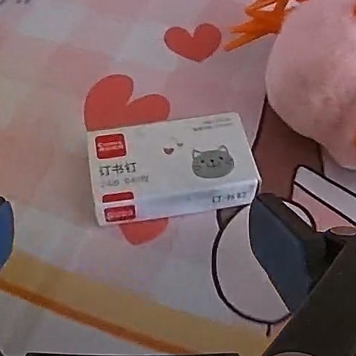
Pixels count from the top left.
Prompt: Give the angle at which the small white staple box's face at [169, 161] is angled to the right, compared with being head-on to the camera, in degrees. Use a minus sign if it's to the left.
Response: 2

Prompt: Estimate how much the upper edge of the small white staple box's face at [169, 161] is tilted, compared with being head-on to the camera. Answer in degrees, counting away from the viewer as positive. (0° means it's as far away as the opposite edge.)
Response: 32

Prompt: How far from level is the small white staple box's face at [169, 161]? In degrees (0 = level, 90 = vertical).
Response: 3°

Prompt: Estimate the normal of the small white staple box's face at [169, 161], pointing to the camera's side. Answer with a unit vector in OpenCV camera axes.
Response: (0.04, -0.50, -0.87)

